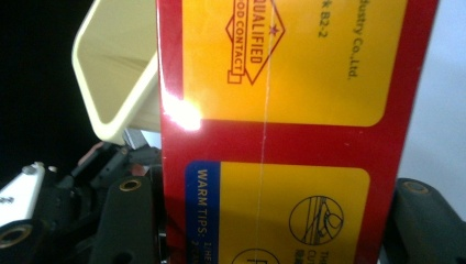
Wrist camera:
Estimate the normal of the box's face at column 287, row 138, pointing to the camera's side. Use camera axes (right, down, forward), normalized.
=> [-0.04, 0.24, -0.97]
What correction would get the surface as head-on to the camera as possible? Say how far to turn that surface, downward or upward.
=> Turn it 16° up
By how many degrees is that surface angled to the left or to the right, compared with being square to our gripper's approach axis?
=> 3° left
